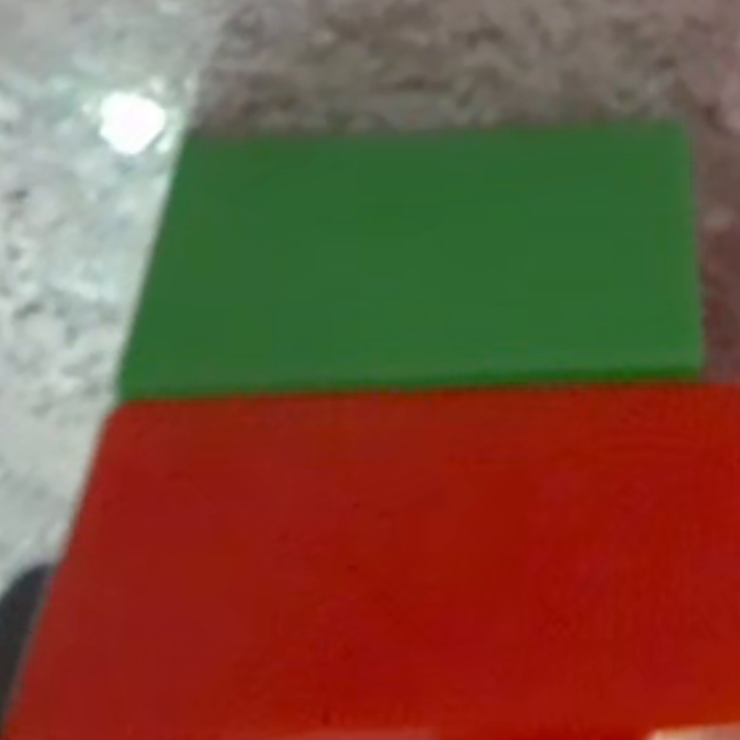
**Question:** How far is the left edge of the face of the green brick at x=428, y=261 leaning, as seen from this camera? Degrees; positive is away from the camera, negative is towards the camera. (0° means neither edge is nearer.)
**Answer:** 6

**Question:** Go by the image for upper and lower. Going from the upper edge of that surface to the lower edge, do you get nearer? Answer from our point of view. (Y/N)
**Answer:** Y

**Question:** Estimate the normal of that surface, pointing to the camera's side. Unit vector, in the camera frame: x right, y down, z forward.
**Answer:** [-0.10, -0.66, -0.74]

